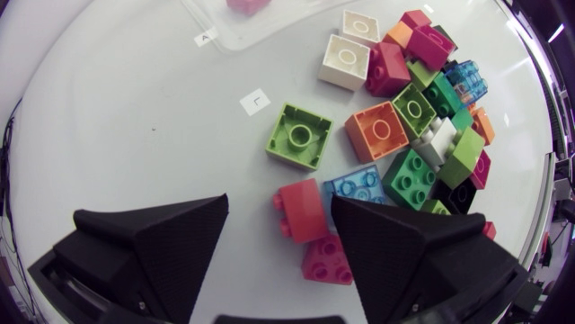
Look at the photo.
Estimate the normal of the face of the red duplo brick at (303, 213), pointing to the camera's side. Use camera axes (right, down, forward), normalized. (0.03, -0.12, -0.99)
